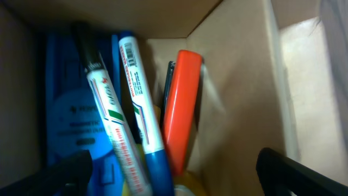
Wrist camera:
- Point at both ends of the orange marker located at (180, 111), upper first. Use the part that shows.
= (188, 50) and (171, 174)
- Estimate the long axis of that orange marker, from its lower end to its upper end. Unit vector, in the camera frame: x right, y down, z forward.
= x=0.14, y=-0.99, z=0.05
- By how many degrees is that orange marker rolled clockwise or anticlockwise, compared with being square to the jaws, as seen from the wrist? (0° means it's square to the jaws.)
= Clockwise by 9°.
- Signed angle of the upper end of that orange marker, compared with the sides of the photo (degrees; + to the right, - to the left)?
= 8
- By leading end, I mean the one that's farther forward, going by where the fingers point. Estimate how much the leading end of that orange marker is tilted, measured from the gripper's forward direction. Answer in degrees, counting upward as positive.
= 62
